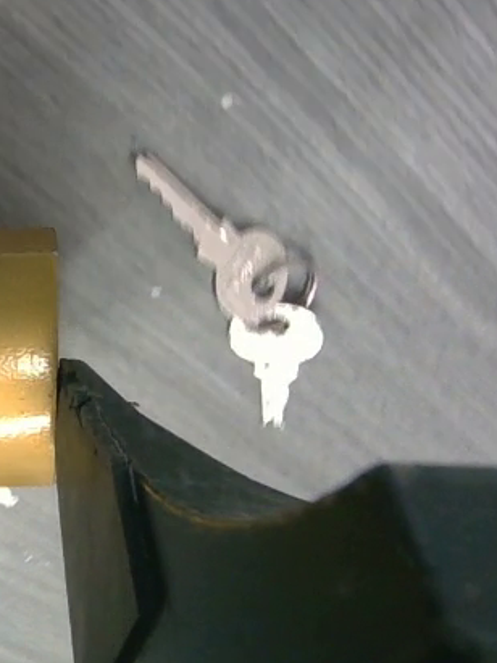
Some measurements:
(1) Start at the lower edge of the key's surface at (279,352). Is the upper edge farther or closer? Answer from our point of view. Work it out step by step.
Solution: Normal (right, down, forward): (0.23, 0.67, -0.70)
Result: closer
